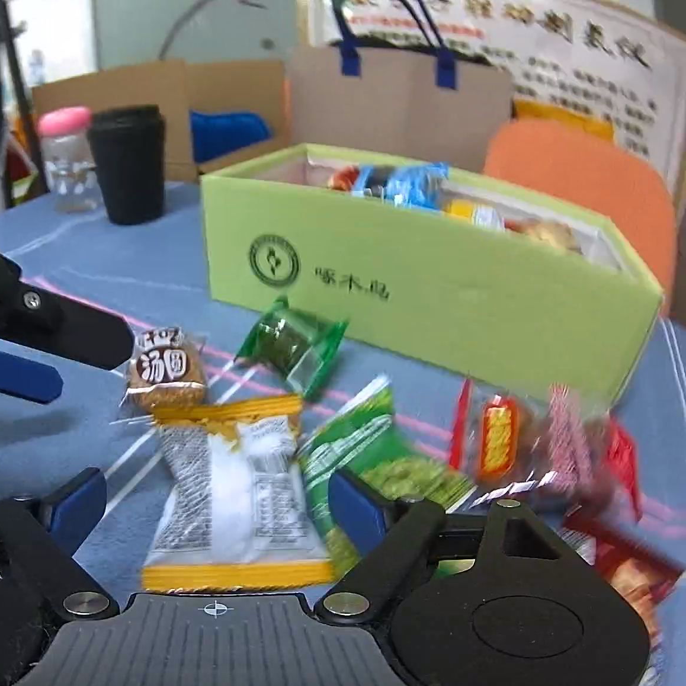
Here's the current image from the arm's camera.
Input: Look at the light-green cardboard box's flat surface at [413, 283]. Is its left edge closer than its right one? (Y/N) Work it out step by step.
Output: Normal (right, down, forward): (-0.36, 0.48, -0.80)
Result: N
